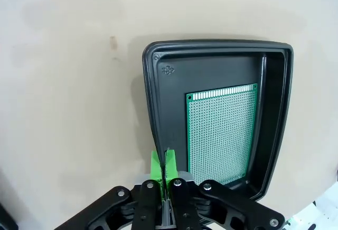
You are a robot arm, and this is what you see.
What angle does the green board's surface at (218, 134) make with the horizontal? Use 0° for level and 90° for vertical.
1 degree

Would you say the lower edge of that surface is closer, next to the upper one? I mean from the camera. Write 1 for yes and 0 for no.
0

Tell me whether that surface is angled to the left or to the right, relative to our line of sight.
To the right

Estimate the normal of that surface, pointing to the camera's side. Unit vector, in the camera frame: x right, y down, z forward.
[0.28, 0.35, -0.89]

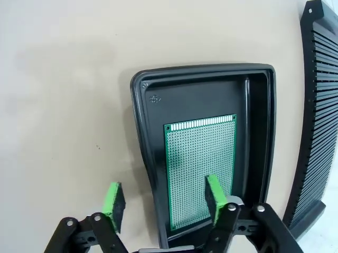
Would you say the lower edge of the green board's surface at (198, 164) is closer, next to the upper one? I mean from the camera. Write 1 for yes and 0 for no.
0

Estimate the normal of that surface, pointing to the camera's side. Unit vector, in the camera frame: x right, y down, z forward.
[0.41, 0.20, -0.89]

